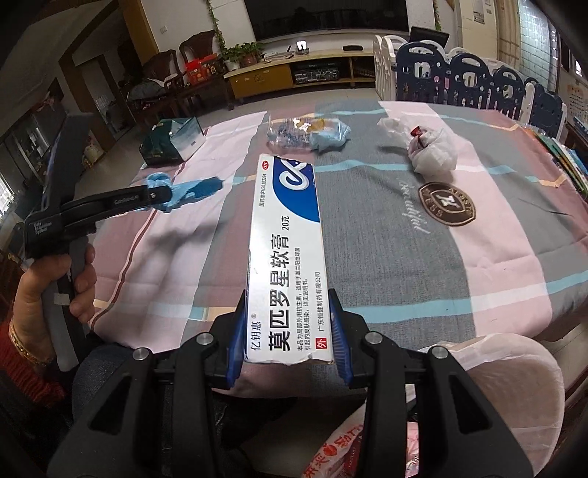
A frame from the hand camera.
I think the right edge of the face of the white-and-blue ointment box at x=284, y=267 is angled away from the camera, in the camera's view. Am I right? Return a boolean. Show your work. Normal (right, down, forward): x=0.24, y=-0.49, z=-0.84
Result: true
